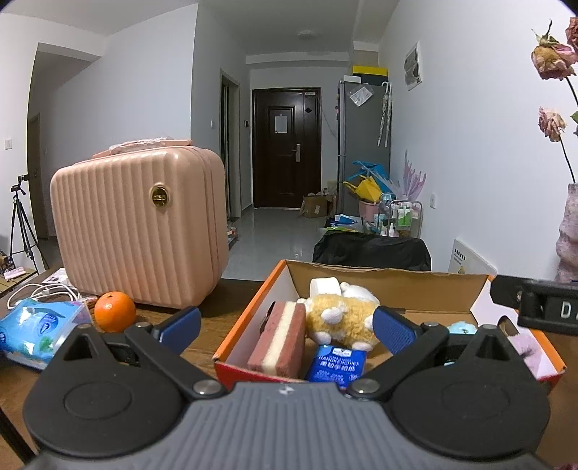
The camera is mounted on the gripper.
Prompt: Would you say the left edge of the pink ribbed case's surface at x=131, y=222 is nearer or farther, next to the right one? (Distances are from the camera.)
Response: Farther.

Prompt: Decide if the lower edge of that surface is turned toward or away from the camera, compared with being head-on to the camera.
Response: Away.

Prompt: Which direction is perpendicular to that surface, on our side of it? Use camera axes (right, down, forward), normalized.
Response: [-0.07, 0.29, -0.95]

